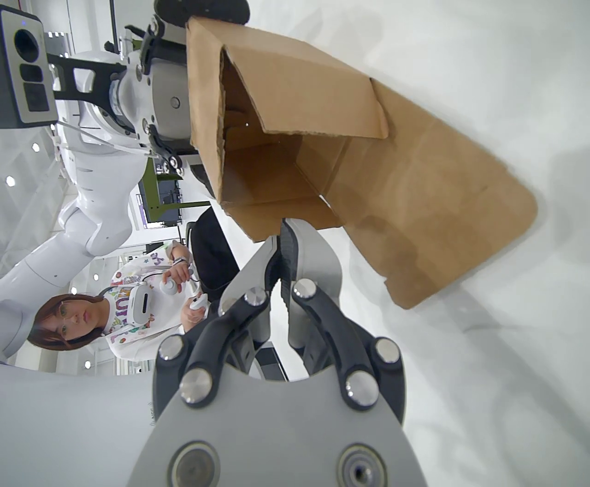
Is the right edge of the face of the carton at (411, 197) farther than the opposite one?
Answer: no
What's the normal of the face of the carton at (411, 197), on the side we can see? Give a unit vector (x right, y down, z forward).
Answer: (-0.85, 0.21, -0.49)
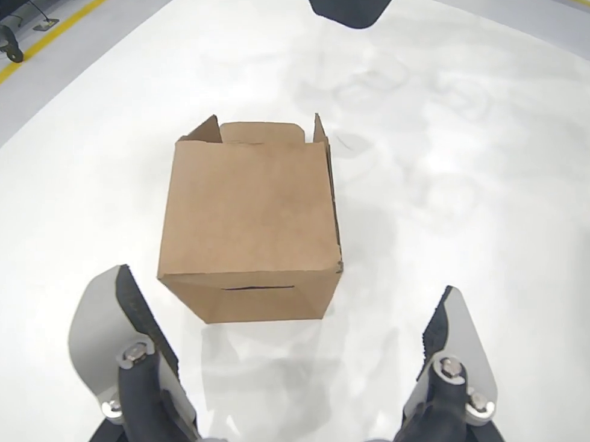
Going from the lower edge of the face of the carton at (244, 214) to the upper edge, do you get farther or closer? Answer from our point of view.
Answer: farther
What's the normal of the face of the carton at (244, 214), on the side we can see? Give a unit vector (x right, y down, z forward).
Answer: (0.02, -0.56, -0.83)
